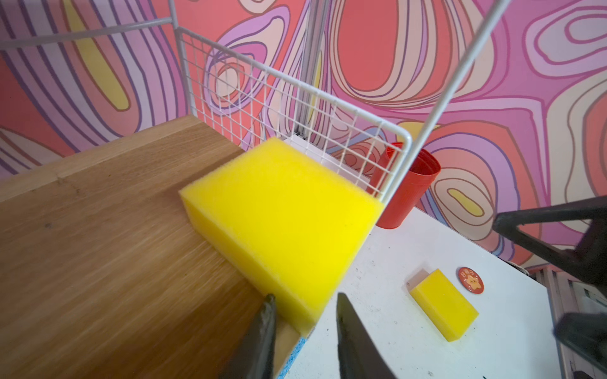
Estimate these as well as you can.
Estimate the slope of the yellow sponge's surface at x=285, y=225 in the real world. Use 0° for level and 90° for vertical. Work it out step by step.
Normal (right, down, forward): x=0.14, y=-0.69, z=-0.71
Up: x=0.12, y=-0.68, z=-0.72
Result: 1 deg.
